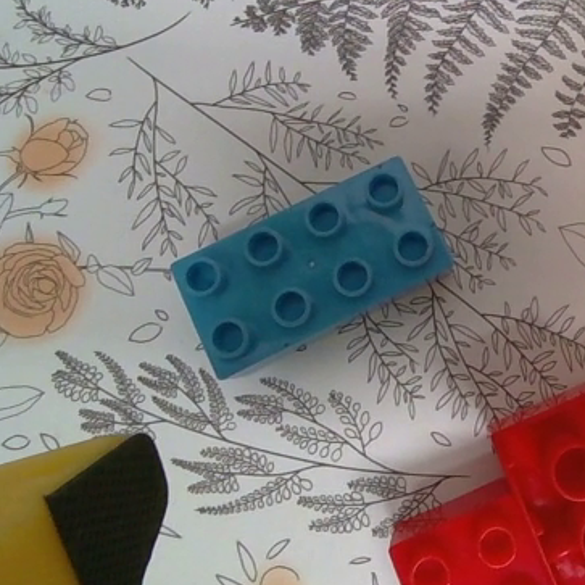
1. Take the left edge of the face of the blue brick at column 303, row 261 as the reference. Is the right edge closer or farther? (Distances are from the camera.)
closer
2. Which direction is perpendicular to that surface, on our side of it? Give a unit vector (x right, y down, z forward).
(-0.21, -0.08, -0.97)
